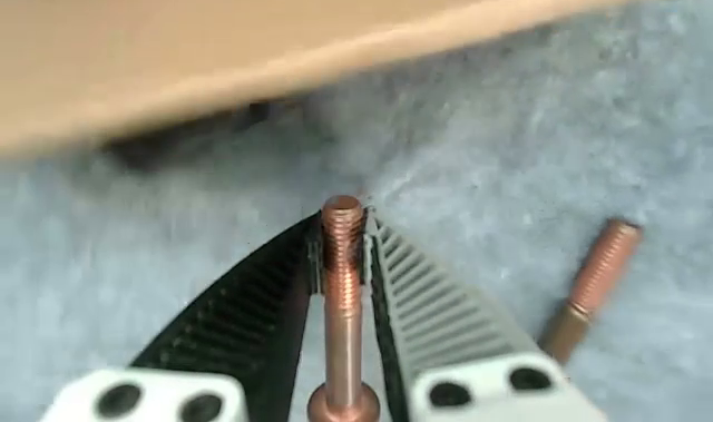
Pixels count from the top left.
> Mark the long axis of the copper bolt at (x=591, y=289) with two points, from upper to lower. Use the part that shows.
(x=629, y=221) and (x=552, y=357)
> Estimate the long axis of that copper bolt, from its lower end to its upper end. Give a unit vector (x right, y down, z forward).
x=0.19, y=-0.80, z=-0.57
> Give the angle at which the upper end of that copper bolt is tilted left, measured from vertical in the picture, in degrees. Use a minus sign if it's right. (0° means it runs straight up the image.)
-29
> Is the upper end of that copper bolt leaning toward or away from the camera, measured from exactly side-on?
Toward.
